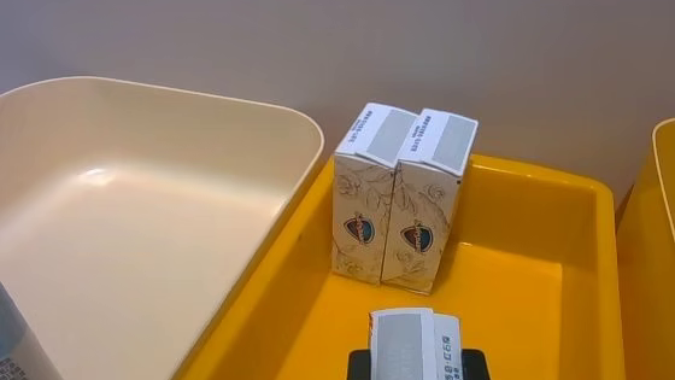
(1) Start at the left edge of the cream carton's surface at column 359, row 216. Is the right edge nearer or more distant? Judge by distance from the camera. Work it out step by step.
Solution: Normal (right, down, forward): x=-0.36, y=0.56, z=-0.74
Result: nearer
